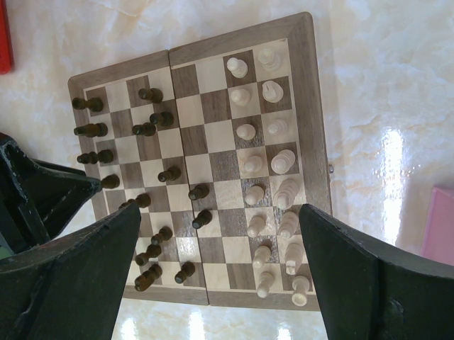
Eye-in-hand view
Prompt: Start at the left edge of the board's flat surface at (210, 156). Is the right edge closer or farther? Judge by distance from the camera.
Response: Closer.

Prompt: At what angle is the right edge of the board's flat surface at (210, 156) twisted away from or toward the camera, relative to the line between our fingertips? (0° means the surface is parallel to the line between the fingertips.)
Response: 19° toward.

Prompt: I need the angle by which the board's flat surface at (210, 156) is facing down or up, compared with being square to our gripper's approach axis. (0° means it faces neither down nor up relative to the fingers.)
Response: 40° up.

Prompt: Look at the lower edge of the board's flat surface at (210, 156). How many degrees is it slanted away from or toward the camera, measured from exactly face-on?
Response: 7° away.

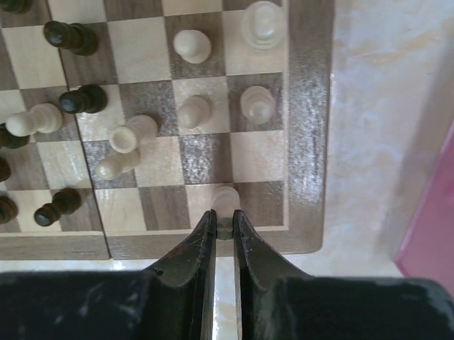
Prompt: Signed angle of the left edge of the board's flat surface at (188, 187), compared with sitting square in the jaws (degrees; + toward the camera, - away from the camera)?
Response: -3

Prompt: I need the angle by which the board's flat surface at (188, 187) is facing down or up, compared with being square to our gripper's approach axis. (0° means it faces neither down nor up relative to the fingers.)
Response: 30° up.

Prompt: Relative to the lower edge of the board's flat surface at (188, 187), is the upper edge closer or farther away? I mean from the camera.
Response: Closer.

